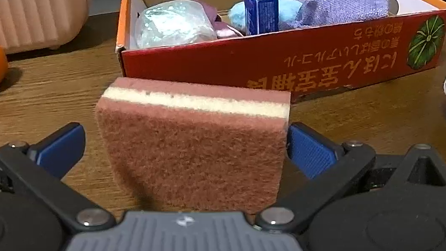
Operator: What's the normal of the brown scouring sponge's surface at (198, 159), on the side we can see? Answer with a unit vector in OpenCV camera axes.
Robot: (-0.19, 0.61, -0.77)
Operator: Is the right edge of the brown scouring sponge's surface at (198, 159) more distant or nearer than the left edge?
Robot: Nearer
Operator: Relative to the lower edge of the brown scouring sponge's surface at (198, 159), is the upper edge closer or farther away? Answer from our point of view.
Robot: Closer
